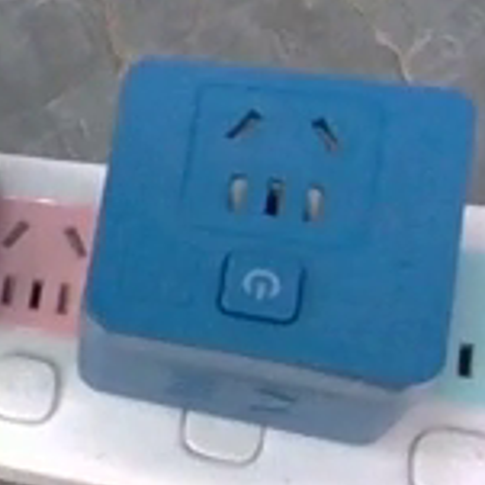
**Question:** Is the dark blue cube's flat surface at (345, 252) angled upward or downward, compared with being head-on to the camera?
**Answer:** upward

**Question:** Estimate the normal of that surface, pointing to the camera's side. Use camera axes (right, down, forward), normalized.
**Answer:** [0.09, -0.30, -0.95]

